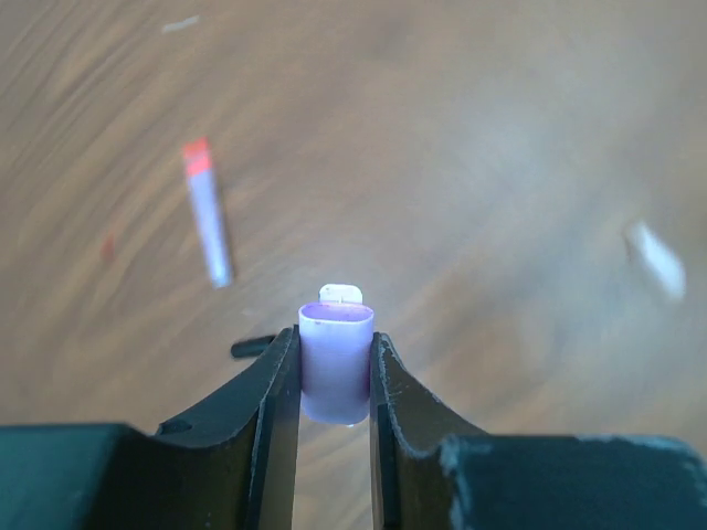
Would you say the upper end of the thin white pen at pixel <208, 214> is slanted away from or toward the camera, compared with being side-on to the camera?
Away
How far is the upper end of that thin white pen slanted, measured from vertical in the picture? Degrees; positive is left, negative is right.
12
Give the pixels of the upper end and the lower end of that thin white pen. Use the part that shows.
<192, 138> and <223, 286>
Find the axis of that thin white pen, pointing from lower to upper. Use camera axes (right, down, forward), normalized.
[-0.24, -0.96, 0.12]
